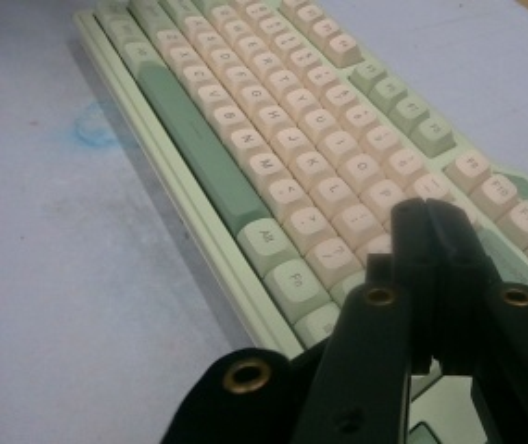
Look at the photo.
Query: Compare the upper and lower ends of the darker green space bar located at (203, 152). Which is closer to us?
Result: Lower
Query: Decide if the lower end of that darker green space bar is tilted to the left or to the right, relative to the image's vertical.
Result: Right
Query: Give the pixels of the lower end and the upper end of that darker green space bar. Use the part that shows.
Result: (251, 226) and (148, 67)
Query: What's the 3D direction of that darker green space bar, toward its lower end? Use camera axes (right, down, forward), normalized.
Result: (0.45, 0.70, -0.55)
